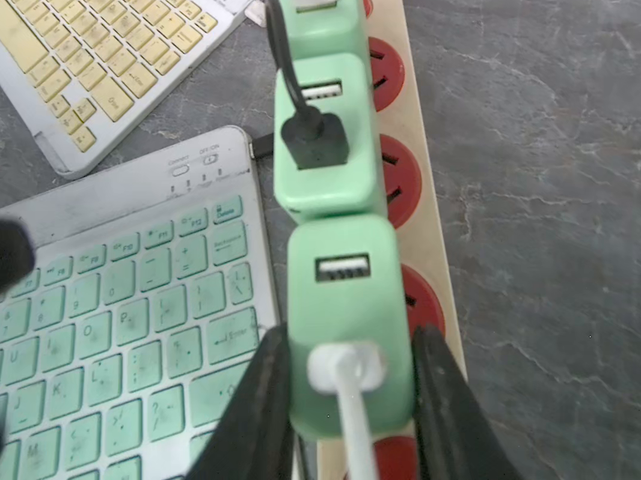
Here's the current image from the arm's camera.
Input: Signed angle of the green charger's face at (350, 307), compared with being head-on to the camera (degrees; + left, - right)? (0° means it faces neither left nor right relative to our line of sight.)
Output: 5
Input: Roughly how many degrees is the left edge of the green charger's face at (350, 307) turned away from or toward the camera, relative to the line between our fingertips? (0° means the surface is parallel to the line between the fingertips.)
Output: away from the camera by 5 deg
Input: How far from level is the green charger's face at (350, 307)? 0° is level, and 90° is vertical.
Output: 5 deg
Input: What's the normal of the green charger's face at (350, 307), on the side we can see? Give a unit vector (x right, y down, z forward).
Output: (-0.16, -0.23, -0.96)
